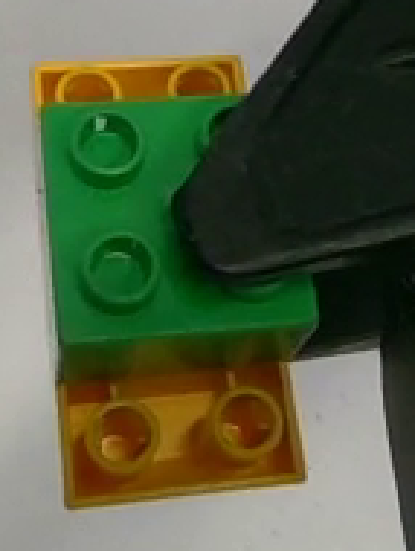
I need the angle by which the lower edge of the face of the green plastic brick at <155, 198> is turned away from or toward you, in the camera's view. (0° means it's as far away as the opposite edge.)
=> 20 degrees toward
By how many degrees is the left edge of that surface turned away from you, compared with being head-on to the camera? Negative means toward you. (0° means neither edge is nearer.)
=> -4
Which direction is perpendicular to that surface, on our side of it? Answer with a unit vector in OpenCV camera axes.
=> x=0.11, y=-0.27, z=-0.96
